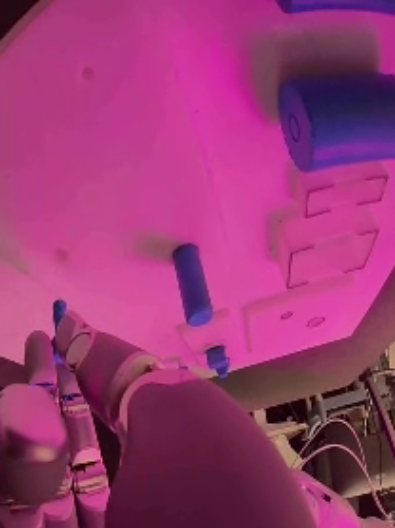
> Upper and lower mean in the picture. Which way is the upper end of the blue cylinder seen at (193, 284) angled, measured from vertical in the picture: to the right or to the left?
To the left.
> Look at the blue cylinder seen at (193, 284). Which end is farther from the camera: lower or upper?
The upper end.
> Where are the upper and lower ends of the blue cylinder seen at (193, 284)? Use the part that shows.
(183, 244) and (202, 325)
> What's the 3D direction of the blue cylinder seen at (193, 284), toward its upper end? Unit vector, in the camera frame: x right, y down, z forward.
[-0.24, -0.75, 0.62]
